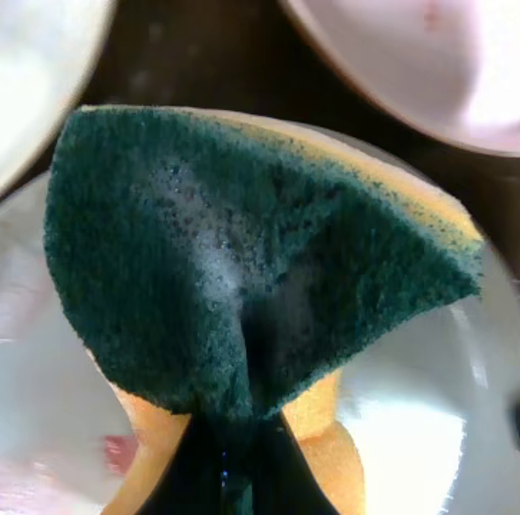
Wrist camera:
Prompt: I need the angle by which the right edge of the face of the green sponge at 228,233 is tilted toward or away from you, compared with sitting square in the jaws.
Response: 6° toward me

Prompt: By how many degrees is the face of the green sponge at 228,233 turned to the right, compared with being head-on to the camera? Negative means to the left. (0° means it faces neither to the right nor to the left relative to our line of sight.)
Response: -8

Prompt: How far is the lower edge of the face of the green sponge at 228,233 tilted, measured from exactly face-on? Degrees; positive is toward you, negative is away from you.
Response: -3

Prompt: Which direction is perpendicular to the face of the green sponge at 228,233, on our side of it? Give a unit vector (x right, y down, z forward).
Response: (-0.07, 0.10, -0.99)

